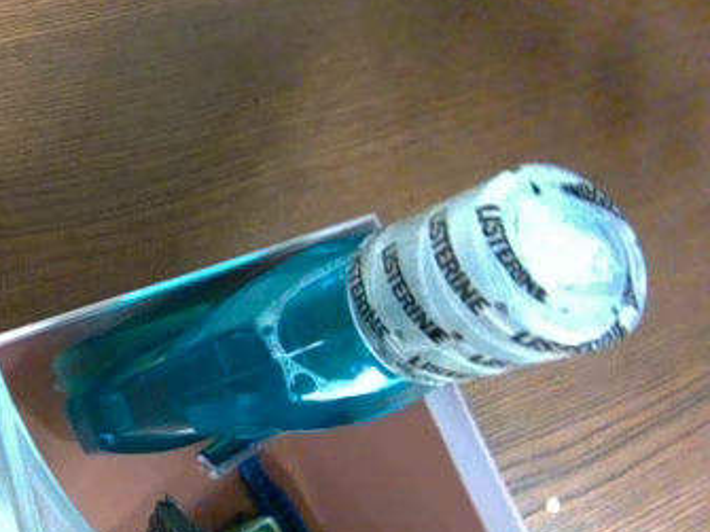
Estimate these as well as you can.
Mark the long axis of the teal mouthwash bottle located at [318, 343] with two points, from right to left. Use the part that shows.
[637, 241] and [71, 422]
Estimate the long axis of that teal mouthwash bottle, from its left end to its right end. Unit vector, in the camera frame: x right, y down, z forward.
x=0.78, y=-0.34, z=-0.53
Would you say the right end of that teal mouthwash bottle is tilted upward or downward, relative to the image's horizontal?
up
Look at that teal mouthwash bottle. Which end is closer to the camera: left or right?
right
